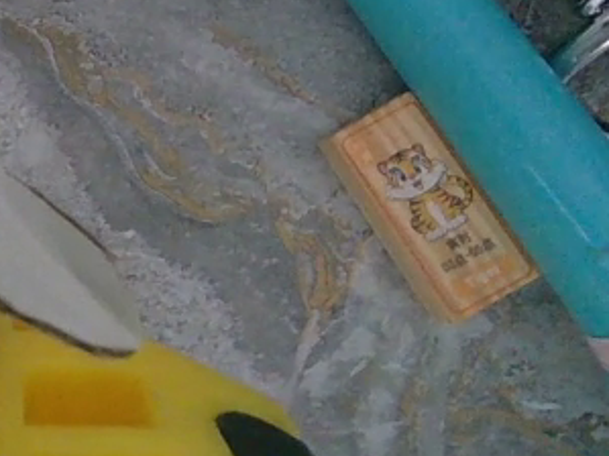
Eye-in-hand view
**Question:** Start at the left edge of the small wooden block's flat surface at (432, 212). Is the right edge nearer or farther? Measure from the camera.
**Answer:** Farther.

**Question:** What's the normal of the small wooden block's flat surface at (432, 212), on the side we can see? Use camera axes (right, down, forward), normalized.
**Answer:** x=0.26, y=-0.01, z=-0.97

